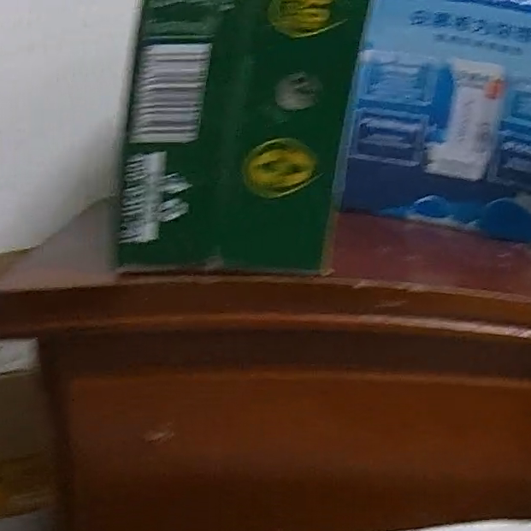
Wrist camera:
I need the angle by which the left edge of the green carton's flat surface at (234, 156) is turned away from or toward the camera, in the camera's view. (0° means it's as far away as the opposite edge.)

3 degrees away

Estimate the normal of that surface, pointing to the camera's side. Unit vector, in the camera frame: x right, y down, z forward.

[0.00, 0.22, -0.98]

